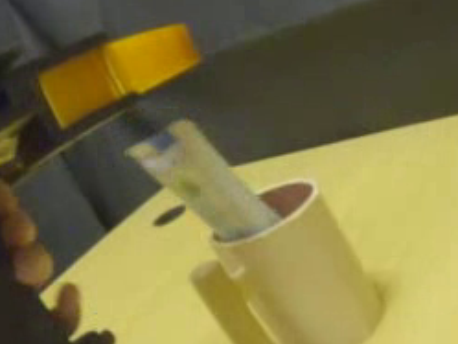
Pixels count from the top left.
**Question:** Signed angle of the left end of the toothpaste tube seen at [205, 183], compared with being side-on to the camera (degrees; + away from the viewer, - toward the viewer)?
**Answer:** -22

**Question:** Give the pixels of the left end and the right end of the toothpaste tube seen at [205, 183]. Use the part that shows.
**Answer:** [149, 127] and [263, 237]

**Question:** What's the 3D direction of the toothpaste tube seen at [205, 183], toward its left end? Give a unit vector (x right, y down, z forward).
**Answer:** (-0.64, -0.67, -0.39)

